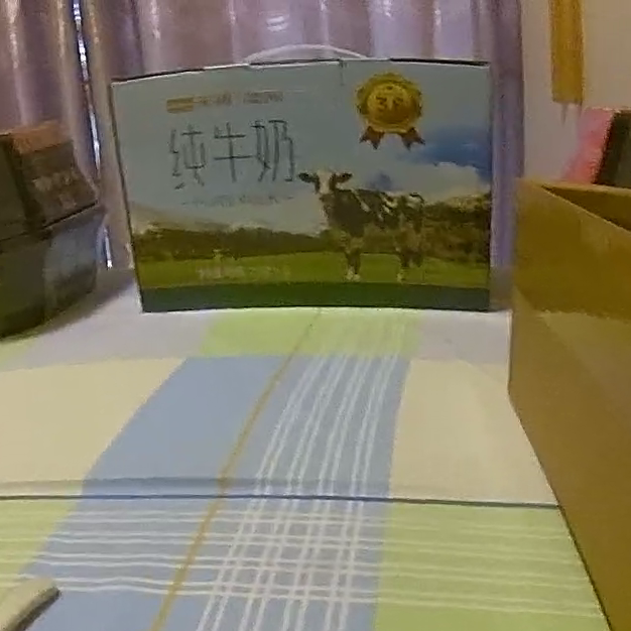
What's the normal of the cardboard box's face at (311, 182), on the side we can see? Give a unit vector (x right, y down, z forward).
[-0.11, 0.29, -0.95]
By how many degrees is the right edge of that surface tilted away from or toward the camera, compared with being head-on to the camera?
Toward by 6 degrees.
